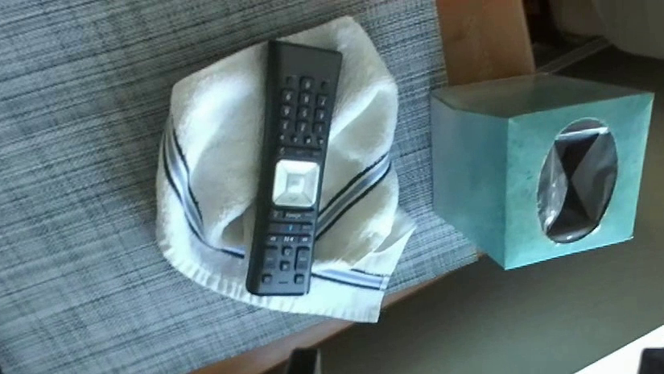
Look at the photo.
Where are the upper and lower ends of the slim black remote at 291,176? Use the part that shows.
303,45 and 280,297

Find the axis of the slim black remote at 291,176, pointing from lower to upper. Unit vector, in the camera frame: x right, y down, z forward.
x=0.12, y=-0.96, z=-0.24

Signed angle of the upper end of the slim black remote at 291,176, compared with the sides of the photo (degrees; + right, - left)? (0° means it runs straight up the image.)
5

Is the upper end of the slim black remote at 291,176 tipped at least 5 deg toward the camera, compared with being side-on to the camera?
Yes

